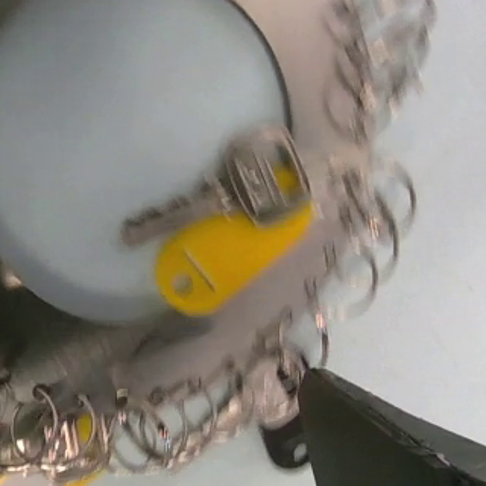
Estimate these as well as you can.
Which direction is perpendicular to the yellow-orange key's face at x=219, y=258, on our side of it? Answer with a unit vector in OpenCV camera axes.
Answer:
(0.44, 0.19, -0.88)
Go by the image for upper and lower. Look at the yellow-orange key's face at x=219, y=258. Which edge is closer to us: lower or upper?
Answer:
Upper
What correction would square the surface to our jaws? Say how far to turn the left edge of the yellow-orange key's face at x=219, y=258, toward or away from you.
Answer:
Turn it away from me by 16 degrees
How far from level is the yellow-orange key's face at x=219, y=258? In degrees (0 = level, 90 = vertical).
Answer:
3 degrees
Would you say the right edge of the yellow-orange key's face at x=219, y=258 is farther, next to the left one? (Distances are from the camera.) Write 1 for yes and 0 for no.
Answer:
1
